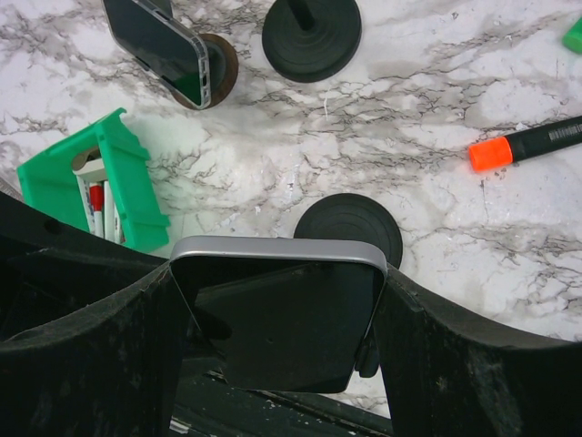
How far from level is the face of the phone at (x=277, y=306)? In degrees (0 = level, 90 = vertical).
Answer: 50°.
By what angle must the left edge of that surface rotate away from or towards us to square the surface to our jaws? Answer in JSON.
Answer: {"turn": "towards", "degrees": 3}
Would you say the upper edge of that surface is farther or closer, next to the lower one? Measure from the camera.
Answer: Closer.
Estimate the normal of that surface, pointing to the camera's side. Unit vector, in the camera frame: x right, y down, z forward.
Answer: [-0.05, 0.70, -0.71]
